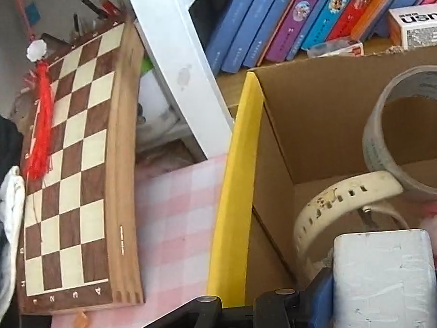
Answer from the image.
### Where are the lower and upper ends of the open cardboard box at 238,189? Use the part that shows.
226,307 and 259,73

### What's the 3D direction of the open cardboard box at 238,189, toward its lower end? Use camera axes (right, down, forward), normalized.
(-0.16, 0.69, -0.71)

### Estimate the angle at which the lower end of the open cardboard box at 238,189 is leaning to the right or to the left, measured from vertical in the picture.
left by 8 degrees

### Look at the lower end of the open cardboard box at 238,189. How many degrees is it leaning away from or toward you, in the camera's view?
toward by 47 degrees

